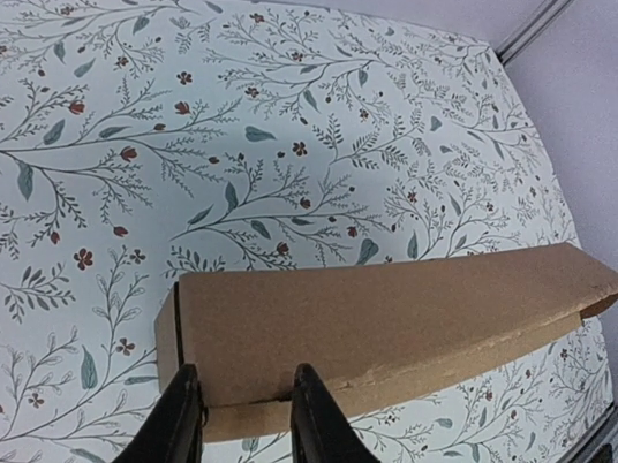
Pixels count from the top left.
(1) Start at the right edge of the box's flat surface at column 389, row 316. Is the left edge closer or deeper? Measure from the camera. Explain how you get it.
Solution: Normal (right, down, forward): x=0.22, y=-0.82, z=-0.53
Result: Closer.
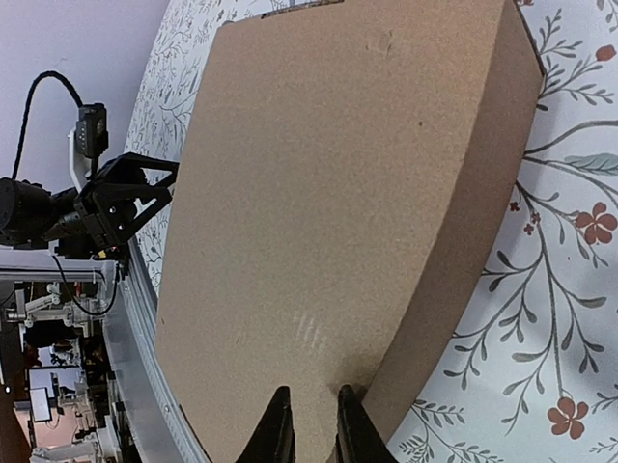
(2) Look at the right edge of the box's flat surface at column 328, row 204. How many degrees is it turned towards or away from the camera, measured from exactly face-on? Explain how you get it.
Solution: Normal (right, down, forward): x=-0.72, y=-0.04, z=-0.70
Result: Towards the camera by 43 deg.
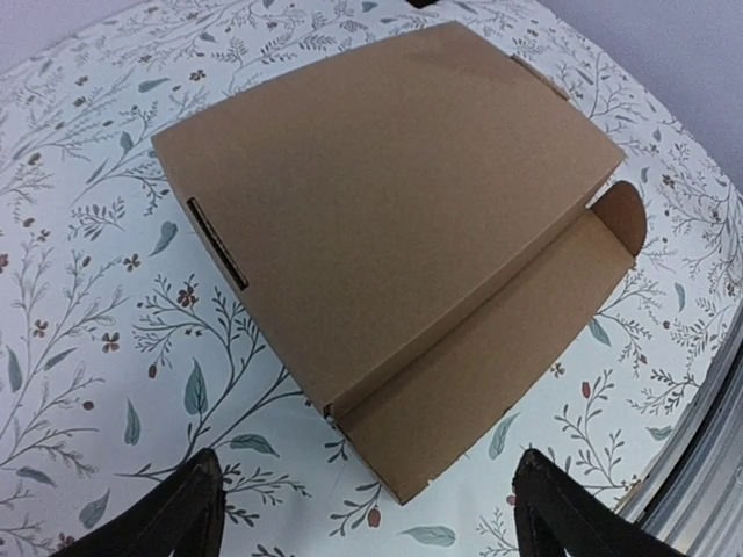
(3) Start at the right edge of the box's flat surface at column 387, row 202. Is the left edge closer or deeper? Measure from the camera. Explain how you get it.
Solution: Normal (right, down, forward): x=0.11, y=-0.42, z=-0.90
Result: Closer.
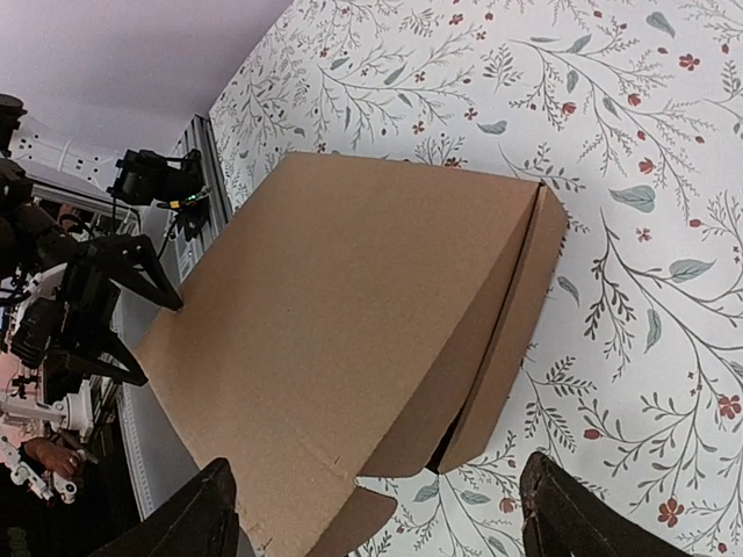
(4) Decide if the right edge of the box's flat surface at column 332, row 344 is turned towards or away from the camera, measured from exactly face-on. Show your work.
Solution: Normal (right, down, forward): x=-0.45, y=-0.55, z=-0.70
Result: Towards the camera.
